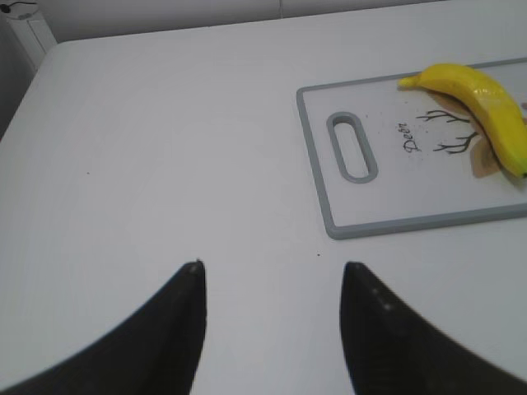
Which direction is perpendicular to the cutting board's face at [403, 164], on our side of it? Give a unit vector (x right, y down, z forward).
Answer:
x=-0.10, y=-0.60, z=-0.79
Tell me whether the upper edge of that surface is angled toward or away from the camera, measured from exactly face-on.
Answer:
away
